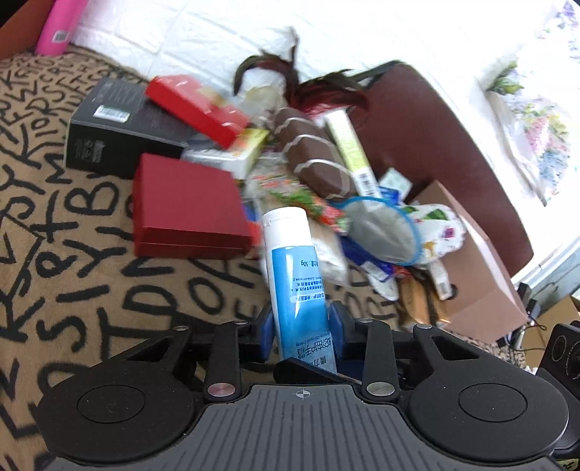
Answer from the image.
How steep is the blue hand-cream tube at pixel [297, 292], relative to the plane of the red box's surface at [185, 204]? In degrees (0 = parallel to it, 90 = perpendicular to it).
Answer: 17 deg
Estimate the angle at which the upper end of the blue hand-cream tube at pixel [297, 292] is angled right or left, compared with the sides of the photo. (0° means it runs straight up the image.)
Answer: left by 10 deg
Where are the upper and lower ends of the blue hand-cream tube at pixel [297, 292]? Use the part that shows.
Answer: [283, 207] and [313, 377]
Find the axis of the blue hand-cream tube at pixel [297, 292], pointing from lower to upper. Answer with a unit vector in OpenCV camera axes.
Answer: x=-0.16, y=-0.95, z=0.26
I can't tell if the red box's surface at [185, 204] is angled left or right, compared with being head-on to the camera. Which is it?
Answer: right
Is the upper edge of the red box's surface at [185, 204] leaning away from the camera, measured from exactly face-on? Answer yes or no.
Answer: yes
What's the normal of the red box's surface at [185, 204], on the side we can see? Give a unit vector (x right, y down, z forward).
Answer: x=0.61, y=-0.56, z=-0.56
